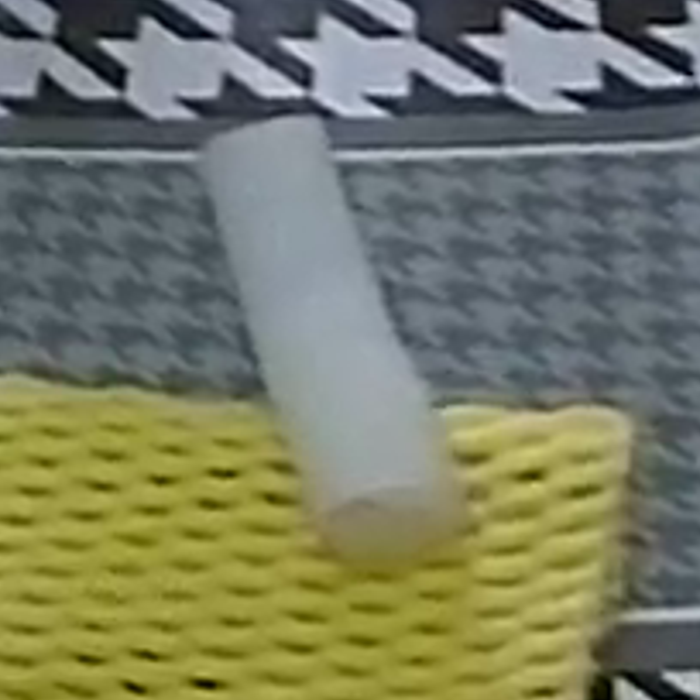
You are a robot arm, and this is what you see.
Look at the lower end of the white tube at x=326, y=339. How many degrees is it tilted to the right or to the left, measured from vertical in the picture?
19 degrees right
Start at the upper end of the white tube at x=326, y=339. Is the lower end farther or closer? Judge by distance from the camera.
closer
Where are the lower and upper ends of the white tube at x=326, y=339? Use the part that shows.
x=403, y=559 and x=250, y=117
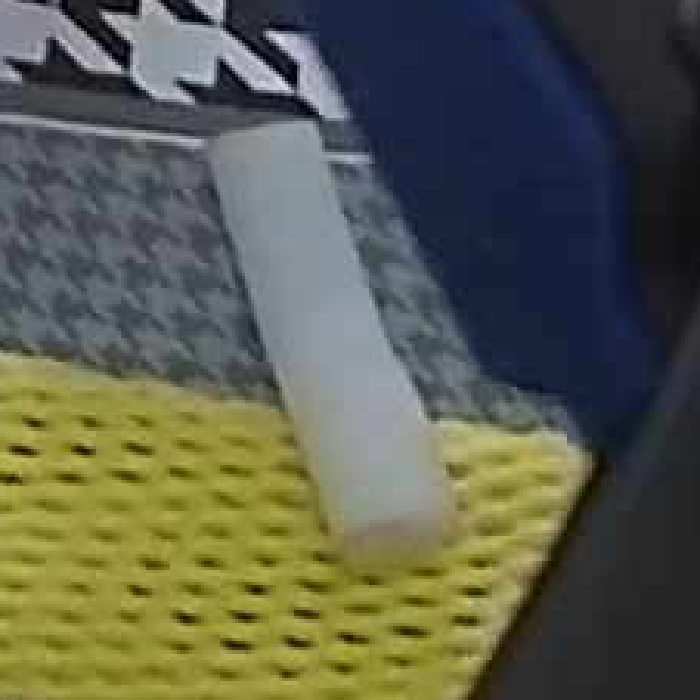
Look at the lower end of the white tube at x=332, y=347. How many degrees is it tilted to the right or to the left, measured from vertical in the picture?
19 degrees right
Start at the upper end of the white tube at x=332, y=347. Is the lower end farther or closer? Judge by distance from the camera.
closer
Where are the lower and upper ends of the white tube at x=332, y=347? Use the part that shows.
x=406, y=569 and x=252, y=124
